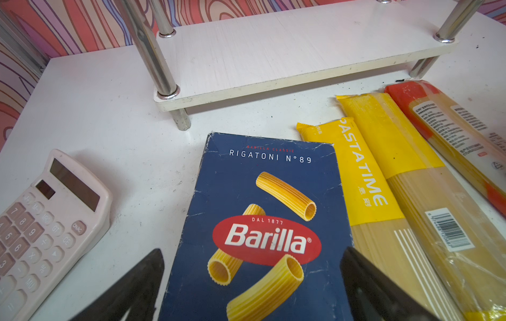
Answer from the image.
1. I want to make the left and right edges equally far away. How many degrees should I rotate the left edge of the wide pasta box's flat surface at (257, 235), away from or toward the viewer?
turn it 2° away from the viewer
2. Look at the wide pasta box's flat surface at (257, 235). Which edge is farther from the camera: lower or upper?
the upper edge
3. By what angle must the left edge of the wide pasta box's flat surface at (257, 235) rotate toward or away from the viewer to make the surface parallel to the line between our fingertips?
0°
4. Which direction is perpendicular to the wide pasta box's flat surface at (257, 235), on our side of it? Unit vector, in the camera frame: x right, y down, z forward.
[0.02, -0.56, -0.83]
